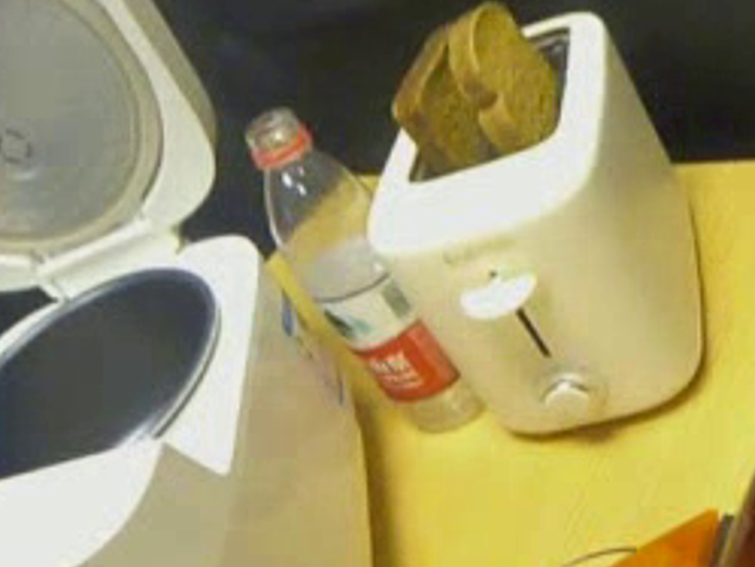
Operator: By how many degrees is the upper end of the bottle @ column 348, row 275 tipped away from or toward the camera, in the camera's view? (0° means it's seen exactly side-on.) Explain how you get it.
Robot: Ends: upper column 262, row 114; lower column 447, row 430
Axis, lower to upper (right, down, forward): (-0.42, -0.82, -0.39)
Result: toward the camera by 23°
